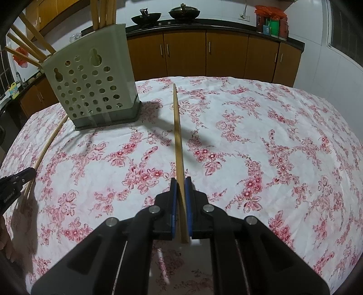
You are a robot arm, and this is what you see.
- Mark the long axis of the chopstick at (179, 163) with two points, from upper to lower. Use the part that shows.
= (174, 83) and (184, 243)
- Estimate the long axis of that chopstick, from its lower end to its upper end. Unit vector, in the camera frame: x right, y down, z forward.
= (-0.06, -0.76, 0.65)
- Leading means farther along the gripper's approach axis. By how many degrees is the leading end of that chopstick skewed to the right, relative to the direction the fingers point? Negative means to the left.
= -4
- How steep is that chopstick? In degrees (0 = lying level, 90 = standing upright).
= 0°
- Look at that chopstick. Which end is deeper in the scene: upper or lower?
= upper
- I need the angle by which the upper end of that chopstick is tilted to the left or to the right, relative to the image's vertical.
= left by 3°
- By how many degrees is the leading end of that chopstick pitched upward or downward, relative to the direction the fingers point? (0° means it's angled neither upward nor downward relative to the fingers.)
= up by 35°
